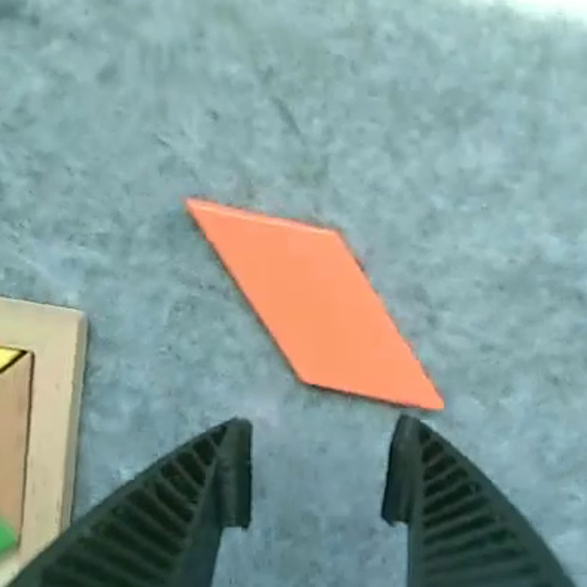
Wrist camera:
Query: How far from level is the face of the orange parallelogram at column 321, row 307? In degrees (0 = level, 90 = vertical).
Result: 1°
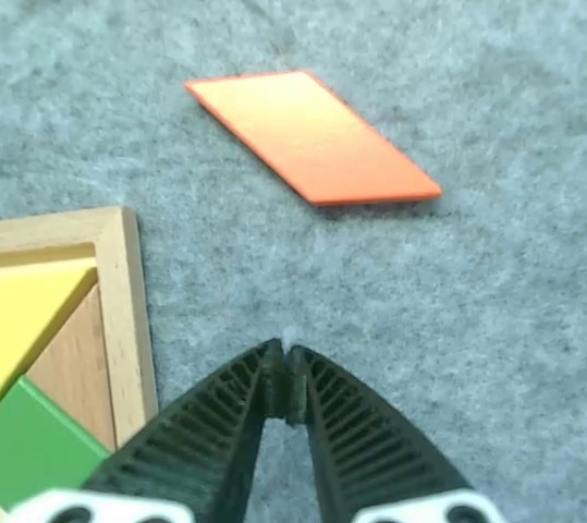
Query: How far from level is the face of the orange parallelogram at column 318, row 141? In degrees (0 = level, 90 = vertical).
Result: 1°
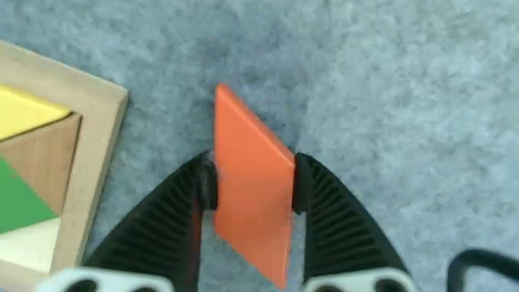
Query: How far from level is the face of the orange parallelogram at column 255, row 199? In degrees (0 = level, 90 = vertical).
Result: 13°
